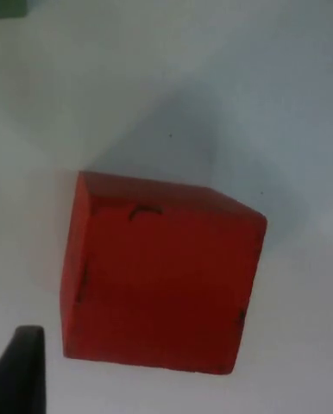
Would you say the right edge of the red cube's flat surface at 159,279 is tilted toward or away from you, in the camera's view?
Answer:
away
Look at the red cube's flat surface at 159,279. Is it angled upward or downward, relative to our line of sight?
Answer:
down
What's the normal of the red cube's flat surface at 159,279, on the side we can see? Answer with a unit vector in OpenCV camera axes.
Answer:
x=0.19, y=0.18, z=-0.96
